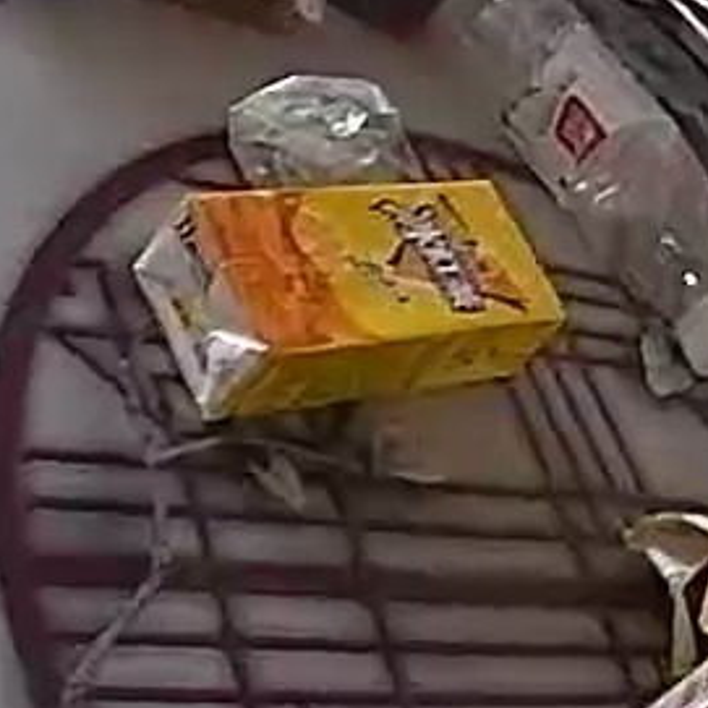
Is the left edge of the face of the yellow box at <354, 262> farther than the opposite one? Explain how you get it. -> Normal (right, down, forward): [0.52, -0.55, -0.65]
Result: no
